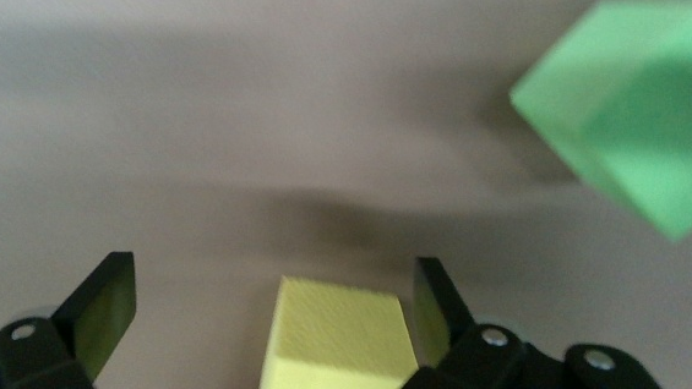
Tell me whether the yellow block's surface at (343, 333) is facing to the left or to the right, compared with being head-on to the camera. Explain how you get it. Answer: Normal (right, down, forward): (0.17, -0.95, -0.26)
Result: To the right
